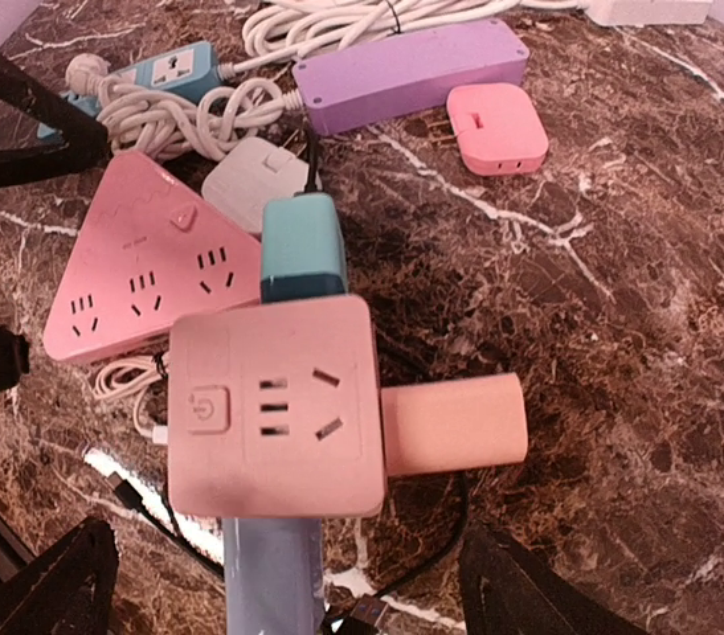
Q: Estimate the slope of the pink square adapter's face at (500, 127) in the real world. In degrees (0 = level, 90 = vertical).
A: 3 degrees
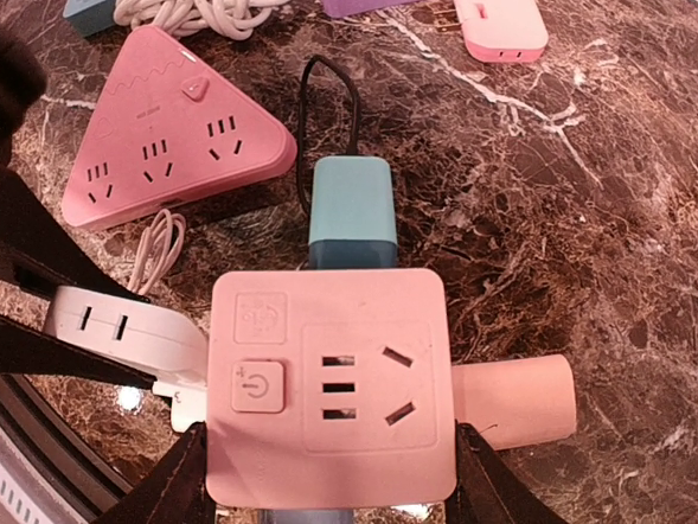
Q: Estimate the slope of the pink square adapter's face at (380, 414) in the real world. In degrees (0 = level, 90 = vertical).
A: 15 degrees
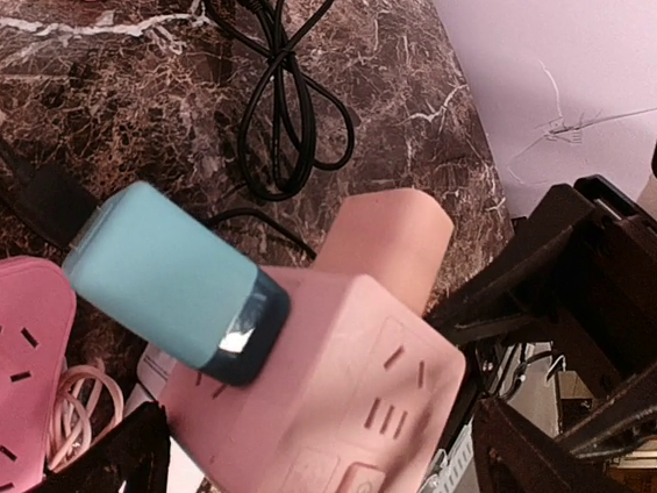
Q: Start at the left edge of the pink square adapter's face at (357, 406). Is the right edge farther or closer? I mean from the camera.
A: farther
